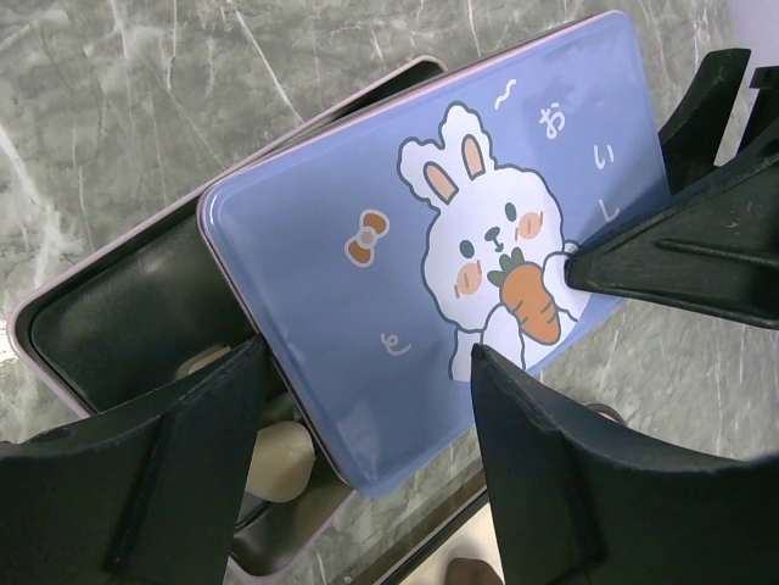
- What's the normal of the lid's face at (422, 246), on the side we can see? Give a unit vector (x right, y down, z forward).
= x=0.45, y=0.06, z=-0.89
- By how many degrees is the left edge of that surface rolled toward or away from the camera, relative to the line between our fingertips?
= 27 degrees toward the camera
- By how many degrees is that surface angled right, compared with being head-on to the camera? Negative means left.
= 31
